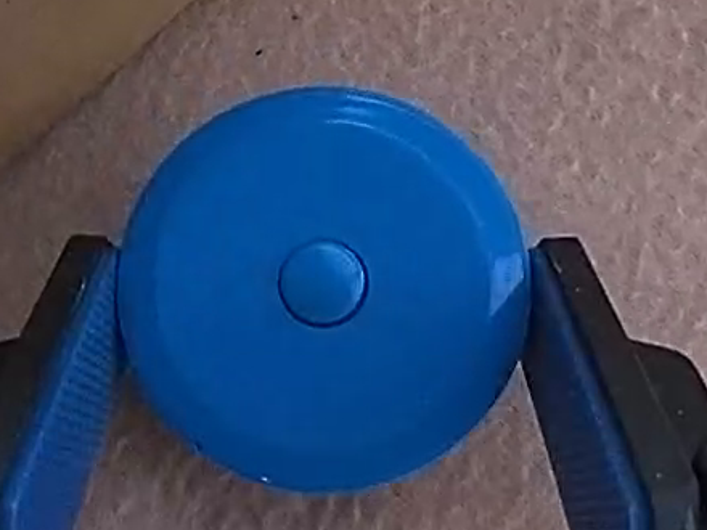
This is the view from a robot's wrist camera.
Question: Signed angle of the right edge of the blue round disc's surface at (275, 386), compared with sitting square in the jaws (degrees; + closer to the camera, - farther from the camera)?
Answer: 2

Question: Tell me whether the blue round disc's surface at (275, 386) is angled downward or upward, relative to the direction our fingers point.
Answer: Up

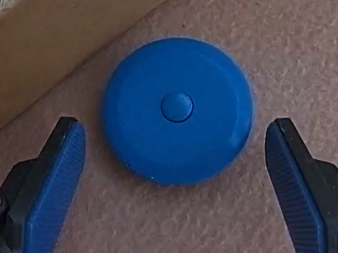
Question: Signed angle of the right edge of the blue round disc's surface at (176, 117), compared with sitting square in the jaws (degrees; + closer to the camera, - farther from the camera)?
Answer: 1

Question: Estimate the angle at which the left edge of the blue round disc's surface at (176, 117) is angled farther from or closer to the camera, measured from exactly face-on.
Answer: 0°

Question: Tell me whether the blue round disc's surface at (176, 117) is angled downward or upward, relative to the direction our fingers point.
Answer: Up

